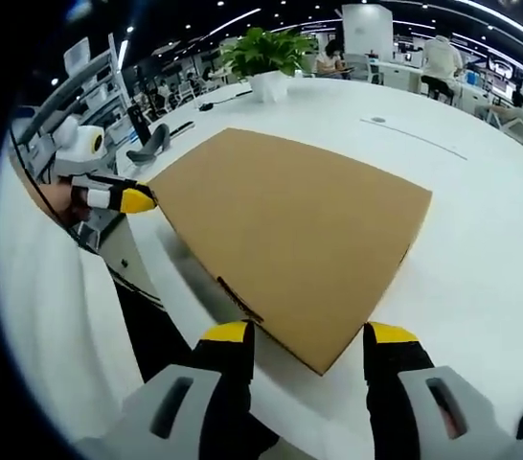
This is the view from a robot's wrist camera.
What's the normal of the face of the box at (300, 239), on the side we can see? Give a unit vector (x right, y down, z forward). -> [-0.27, -0.60, -0.75]
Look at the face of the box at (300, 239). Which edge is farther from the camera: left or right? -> the left edge
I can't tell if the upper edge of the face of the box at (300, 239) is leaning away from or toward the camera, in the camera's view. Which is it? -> away from the camera
